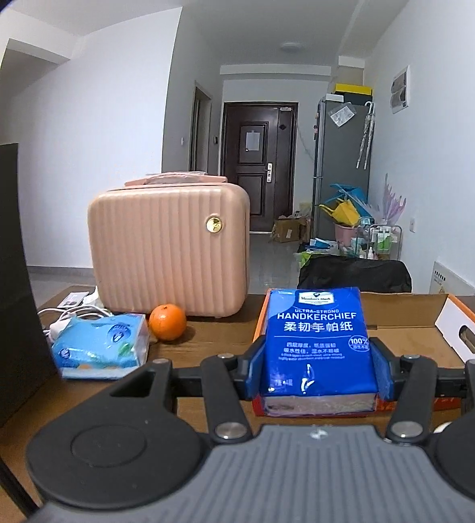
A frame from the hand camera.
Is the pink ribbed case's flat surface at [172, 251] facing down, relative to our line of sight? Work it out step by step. Normal (right, down, forward): [-0.12, 0.29, -0.95]
Result: Yes
